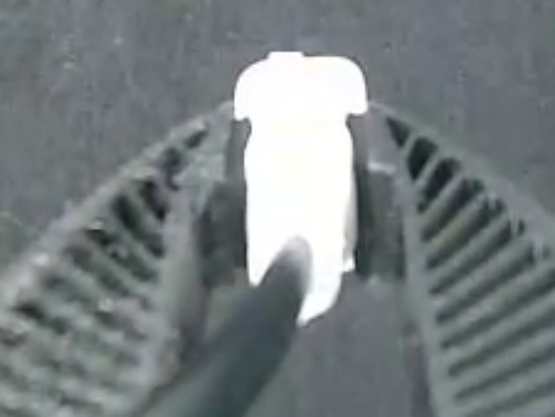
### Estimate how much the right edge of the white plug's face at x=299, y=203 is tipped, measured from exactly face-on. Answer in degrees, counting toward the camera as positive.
-5

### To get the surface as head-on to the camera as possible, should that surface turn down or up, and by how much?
turn it 4 degrees up

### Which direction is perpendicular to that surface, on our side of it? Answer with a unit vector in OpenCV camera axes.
(0.07, 0.08, -0.99)

